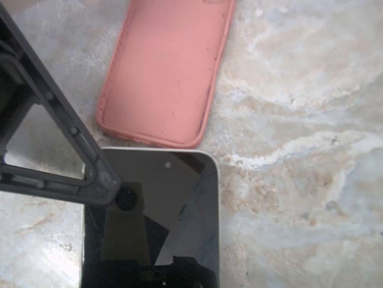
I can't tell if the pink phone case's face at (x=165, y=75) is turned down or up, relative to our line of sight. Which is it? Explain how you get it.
Normal (right, down, forward): (0.03, -0.36, -0.93)
Result: Up

